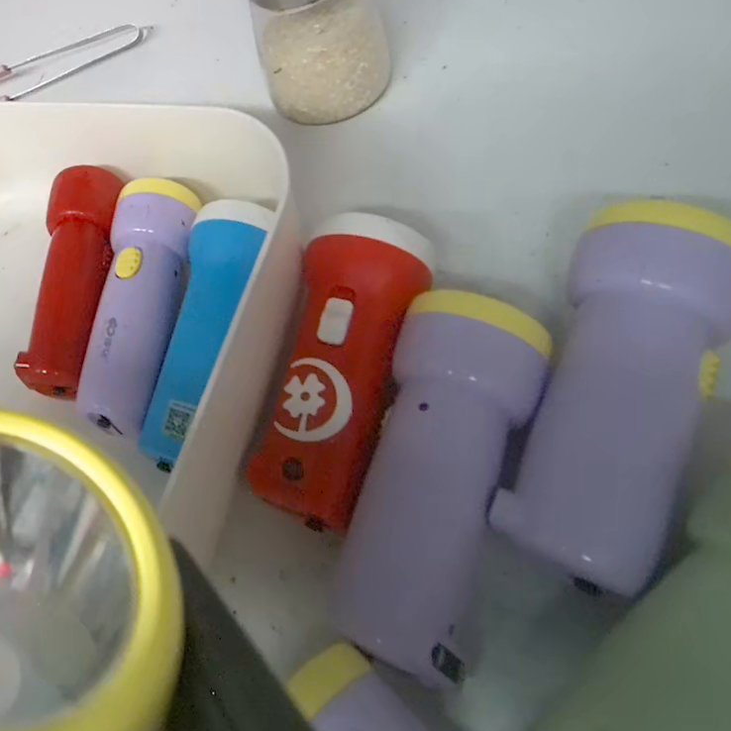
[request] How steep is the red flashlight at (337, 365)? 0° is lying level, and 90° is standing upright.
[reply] 8 degrees
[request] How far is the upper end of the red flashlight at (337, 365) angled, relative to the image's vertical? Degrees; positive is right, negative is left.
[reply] 14
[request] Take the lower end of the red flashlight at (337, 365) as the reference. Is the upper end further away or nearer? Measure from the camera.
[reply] further away
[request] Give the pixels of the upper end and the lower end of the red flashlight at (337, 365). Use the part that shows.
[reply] (375, 215) and (298, 520)
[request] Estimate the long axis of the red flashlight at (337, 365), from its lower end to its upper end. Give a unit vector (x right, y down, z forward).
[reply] x=0.26, y=-0.92, z=0.29
